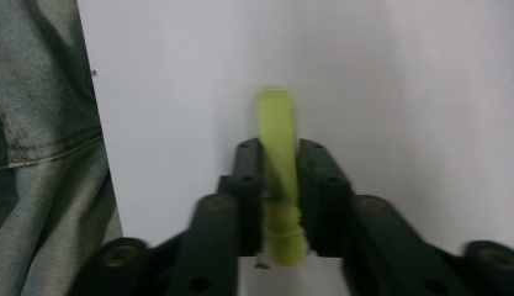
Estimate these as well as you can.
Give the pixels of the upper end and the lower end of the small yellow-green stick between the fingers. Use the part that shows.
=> (273, 88) and (287, 265)
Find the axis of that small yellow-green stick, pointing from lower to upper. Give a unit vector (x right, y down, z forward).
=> (-0.09, -0.99, -0.07)
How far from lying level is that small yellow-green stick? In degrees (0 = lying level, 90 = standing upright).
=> 4 degrees
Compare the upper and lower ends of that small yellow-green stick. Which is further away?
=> lower
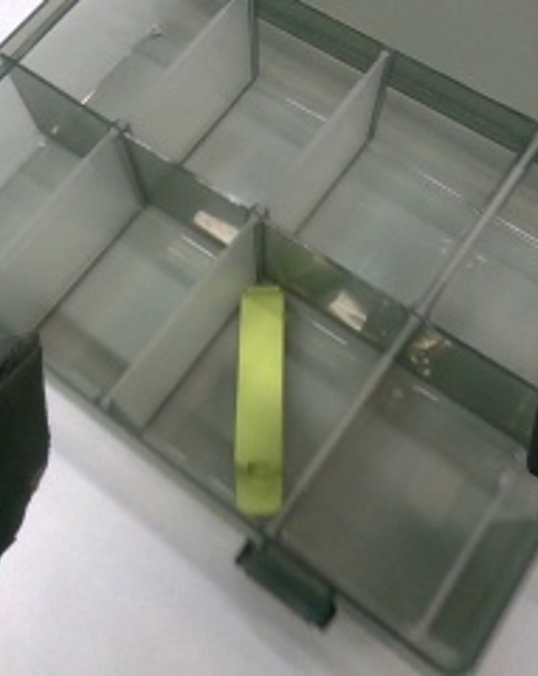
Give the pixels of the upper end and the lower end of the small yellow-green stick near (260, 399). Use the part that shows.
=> (262, 288) and (258, 514)
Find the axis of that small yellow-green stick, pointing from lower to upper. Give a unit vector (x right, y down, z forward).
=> (0.01, -0.95, 0.32)
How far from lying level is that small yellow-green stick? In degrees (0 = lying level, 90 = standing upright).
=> 1 degree
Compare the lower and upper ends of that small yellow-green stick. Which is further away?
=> upper
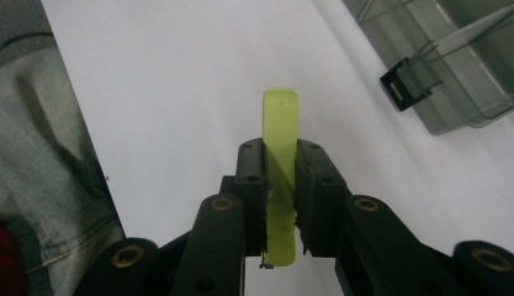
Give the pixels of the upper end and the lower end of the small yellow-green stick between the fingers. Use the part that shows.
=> (280, 88) and (281, 265)
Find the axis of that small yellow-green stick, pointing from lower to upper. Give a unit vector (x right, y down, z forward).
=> (-0.02, -0.98, -0.17)
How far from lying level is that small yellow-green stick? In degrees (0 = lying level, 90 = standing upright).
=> 21 degrees
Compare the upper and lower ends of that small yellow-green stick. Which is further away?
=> lower
